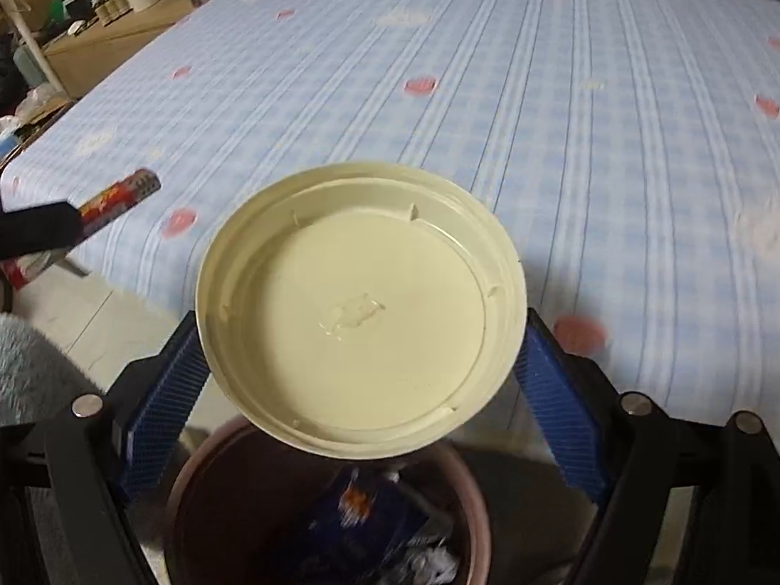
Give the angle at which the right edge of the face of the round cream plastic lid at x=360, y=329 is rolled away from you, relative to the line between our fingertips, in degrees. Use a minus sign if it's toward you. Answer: -3
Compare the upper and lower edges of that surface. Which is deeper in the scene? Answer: Upper.
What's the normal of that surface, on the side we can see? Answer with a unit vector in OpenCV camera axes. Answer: (0.01, -0.41, -0.91)
